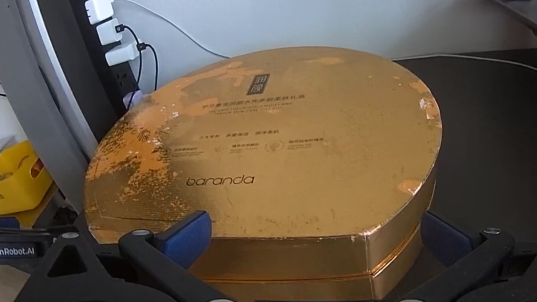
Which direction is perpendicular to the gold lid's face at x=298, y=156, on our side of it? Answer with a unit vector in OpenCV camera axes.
[-0.23, -0.75, -0.62]

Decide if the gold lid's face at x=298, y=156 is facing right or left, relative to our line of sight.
left

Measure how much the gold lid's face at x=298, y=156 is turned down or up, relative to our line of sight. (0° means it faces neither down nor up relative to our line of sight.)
up by 48°

